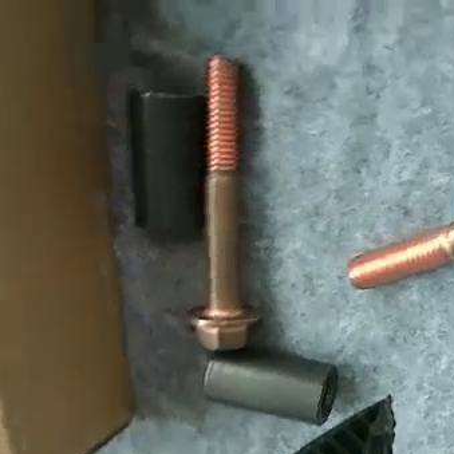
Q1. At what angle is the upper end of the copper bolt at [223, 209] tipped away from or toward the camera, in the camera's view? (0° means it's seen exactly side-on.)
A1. Toward the camera by 6 deg.

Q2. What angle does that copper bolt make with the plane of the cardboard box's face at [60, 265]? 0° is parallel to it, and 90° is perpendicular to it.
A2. 1 deg.

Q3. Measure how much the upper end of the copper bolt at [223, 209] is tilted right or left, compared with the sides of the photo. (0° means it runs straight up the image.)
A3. 0 deg.

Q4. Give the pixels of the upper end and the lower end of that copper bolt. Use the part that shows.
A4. [223, 57] and [223, 350]

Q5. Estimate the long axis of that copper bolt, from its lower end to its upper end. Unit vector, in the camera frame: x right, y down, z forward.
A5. [0.03, -0.99, -0.12]

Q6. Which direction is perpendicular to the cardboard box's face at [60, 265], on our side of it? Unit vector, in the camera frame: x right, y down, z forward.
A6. [0.91, 0.06, -0.41]

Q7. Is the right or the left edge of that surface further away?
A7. The right edge.

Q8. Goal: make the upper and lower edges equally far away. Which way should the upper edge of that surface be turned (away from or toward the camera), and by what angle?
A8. Turn it away from the camera by 7 deg.

